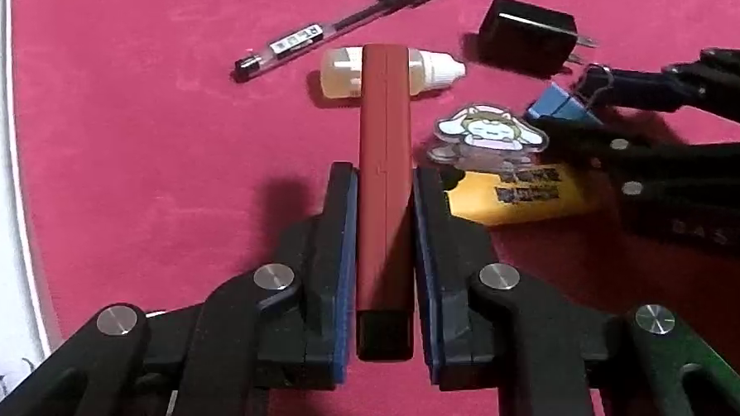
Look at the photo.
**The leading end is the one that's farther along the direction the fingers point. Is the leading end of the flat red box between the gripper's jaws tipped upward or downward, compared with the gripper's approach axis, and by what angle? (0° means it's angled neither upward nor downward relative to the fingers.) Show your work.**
Ends: upper (386,44); lower (382,362)
Axis, lower to upper (right, down, forward): [0.02, -0.95, 0.32]
Fingers: [0.00, -0.53, 0.85]
Result: 39 degrees up

